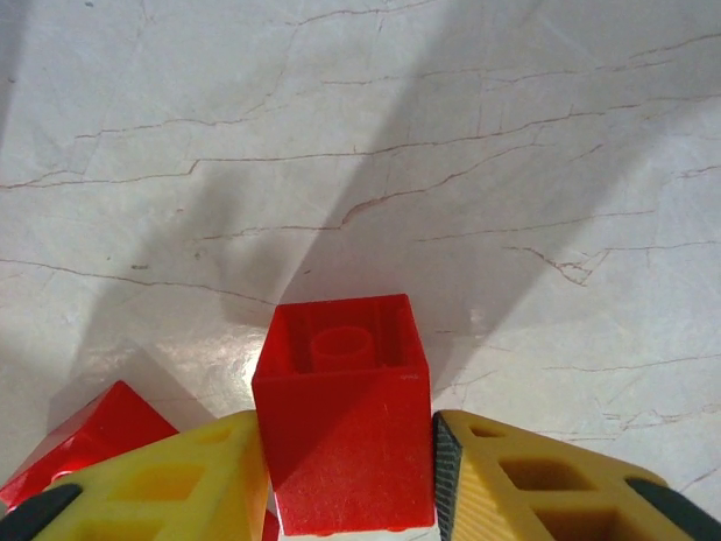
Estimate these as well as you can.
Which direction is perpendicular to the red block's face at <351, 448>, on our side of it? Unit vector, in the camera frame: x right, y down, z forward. [0.04, 0.30, -0.95]
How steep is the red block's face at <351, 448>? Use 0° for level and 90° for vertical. 4°.
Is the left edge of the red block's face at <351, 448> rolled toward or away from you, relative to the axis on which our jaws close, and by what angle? Toward by 1°.
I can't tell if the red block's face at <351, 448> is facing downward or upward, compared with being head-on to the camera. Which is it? Down.
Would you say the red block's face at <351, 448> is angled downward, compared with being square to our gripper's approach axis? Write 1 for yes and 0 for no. 0
